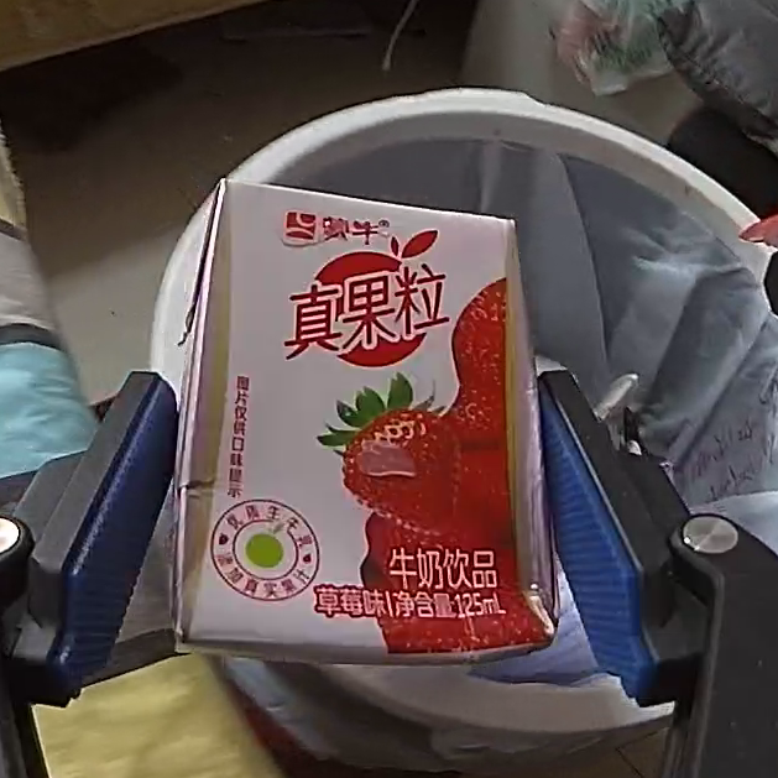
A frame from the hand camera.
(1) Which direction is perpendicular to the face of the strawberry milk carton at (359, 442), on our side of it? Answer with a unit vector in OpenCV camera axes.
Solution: (0.19, -0.34, -0.92)
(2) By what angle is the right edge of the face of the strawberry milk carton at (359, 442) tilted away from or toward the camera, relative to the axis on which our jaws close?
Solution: 8 degrees away from the camera
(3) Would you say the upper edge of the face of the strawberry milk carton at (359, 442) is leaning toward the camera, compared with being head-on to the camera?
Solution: No
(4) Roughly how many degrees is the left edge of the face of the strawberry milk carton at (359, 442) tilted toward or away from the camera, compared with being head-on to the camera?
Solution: 9 degrees toward the camera
